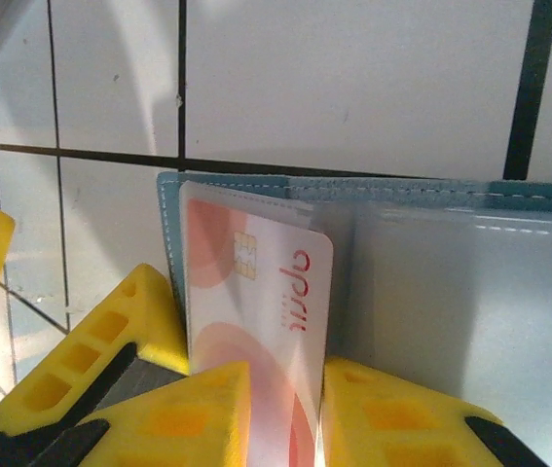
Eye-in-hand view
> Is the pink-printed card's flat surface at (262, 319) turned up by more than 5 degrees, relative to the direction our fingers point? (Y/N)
Y
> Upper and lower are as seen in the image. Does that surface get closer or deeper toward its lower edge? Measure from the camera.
Deeper
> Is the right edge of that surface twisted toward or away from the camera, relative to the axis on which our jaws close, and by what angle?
Toward by 33 degrees
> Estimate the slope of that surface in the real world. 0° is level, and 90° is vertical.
6 degrees
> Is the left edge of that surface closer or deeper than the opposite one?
Deeper
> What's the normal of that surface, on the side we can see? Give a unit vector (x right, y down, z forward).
x=-0.55, y=0.15, z=-0.82
